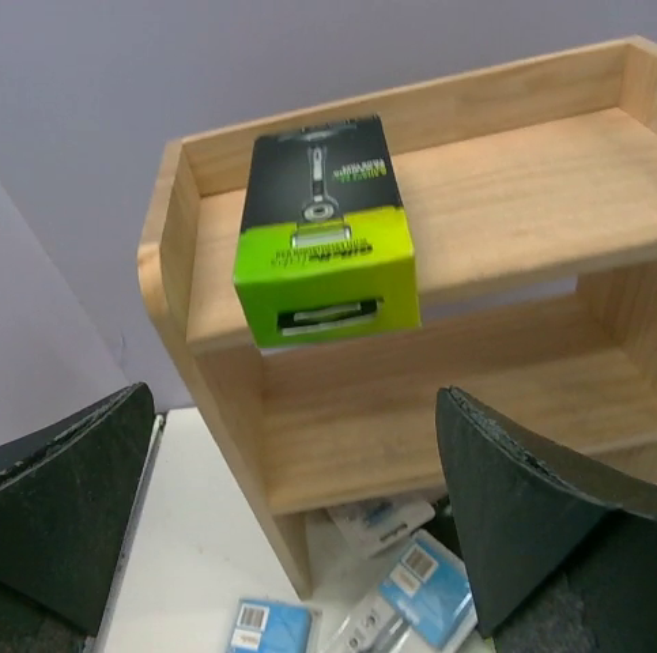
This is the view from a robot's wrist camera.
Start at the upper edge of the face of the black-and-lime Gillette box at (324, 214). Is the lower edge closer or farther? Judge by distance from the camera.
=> closer
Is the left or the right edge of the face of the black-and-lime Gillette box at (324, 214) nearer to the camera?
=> right
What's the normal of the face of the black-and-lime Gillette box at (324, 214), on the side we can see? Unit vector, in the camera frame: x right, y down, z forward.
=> (-0.18, -0.72, -0.67)
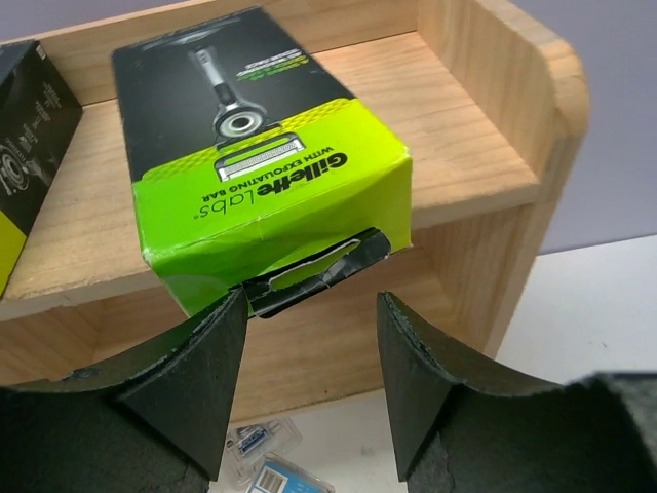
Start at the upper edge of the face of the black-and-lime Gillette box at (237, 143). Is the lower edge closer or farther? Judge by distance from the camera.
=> closer
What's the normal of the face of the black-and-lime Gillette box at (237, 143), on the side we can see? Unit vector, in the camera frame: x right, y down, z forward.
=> (-0.13, -0.61, -0.78)
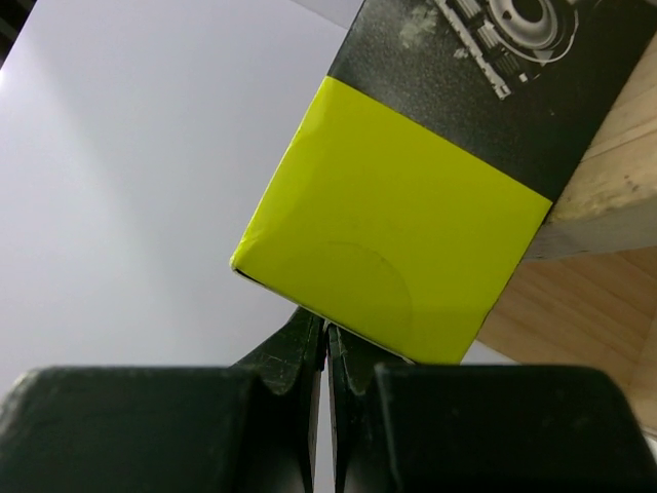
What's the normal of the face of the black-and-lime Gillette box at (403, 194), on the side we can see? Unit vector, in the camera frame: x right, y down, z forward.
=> (-0.08, 0.20, -0.98)
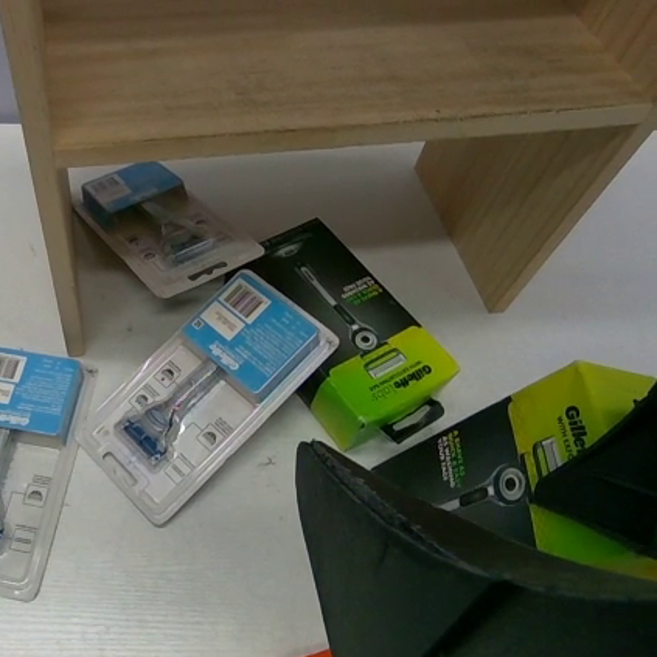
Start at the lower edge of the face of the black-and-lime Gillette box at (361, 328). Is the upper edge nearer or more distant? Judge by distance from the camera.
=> more distant
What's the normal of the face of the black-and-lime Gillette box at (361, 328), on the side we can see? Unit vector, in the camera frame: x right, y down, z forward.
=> (0.23, -0.56, -0.80)
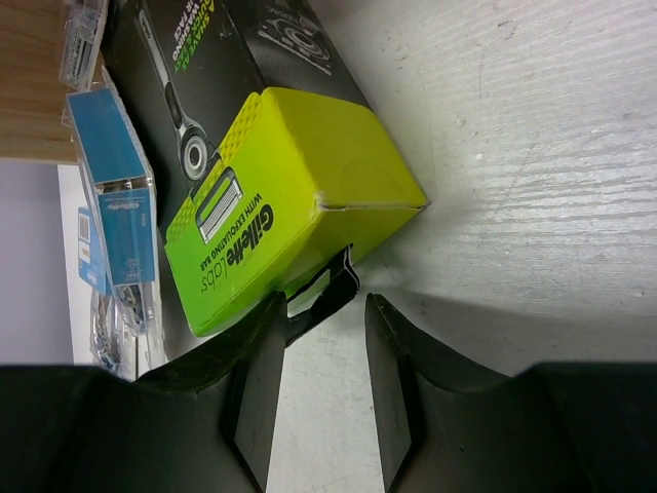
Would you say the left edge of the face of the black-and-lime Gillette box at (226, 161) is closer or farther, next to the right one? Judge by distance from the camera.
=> farther
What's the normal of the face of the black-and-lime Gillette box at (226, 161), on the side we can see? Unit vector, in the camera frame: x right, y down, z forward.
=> (-0.69, 0.08, -0.72)
